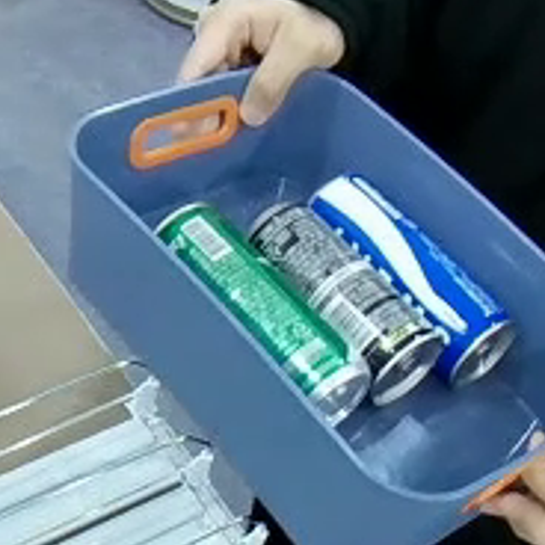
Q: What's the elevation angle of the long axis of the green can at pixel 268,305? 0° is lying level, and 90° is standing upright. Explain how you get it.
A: Ends: lower 358,404; upper 174,210
Axis, upper to lower (right, down, forward): x=0.63, y=0.65, z=-0.42
Up: x=0.23, y=-0.67, z=-0.70
Result: 0°
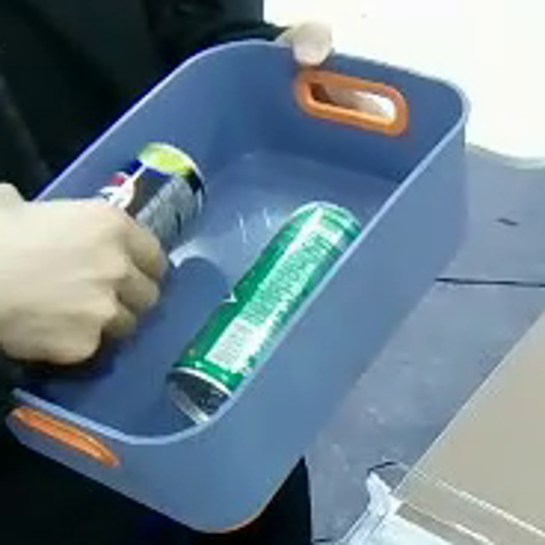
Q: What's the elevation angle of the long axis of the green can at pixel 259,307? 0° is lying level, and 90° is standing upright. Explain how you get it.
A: Ends: upper 341,205; lower 180,410
Axis, lower to upper (right, down, forward): x=0.53, y=-0.67, z=0.52
Up: x=-0.22, y=-0.71, z=-0.67
Result: 1°
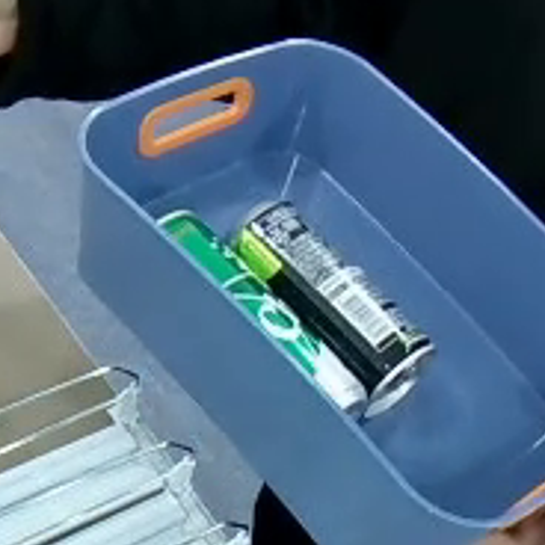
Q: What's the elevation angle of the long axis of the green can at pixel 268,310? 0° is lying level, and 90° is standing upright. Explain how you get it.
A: Ends: upper 168,213; lower 364,411
Axis, lower to upper (right, down, forward): x=-0.67, y=-0.67, z=0.30
Up: x=0.25, y=-0.67, z=-0.70
Result: 4°
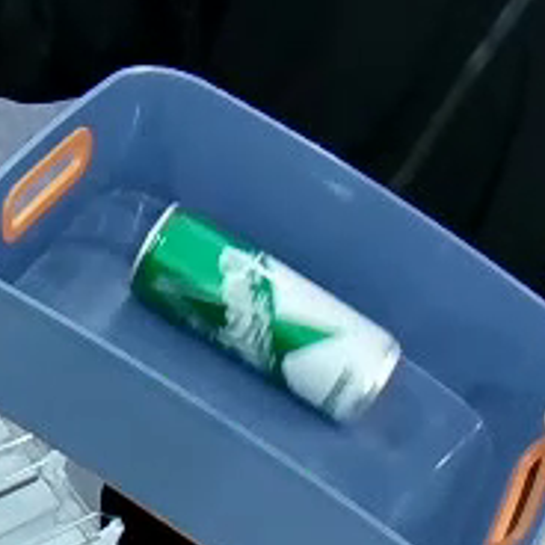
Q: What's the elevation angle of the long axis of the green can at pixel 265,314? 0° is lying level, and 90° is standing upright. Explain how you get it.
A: Ends: right 380,392; left 146,241
Axis, left to right (right, down, forward): x=0.85, y=0.52, z=-0.09
Up: x=0.34, y=-0.66, z=-0.67
Result: 0°
